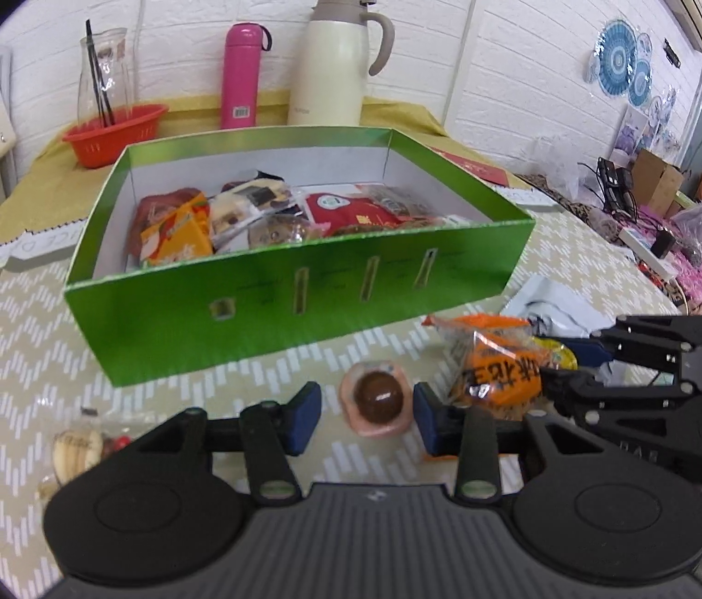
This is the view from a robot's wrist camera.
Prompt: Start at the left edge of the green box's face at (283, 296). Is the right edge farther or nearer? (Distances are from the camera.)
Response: Farther.

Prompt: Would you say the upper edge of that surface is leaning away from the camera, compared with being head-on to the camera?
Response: No.

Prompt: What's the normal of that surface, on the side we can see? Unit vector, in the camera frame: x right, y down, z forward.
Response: (0.40, 0.66, -0.64)

